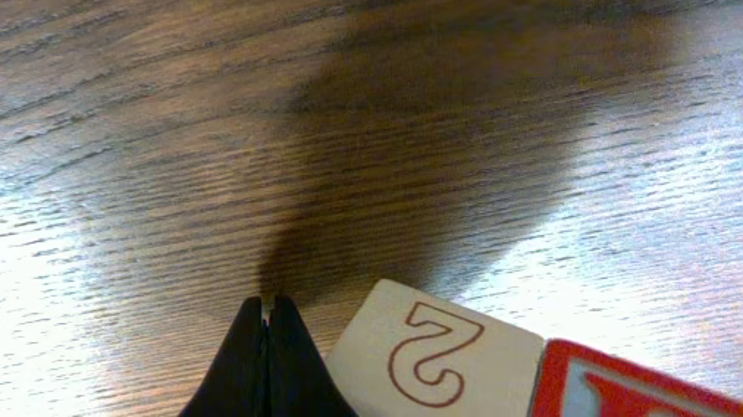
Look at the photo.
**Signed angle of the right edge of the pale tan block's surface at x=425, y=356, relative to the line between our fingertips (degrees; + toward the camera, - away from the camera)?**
8

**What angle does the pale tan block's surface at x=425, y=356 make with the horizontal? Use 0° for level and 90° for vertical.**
87 deg

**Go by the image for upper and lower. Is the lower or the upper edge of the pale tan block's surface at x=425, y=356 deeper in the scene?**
upper

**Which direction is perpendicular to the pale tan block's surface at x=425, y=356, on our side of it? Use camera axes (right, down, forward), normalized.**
(-0.02, -0.78, -0.62)

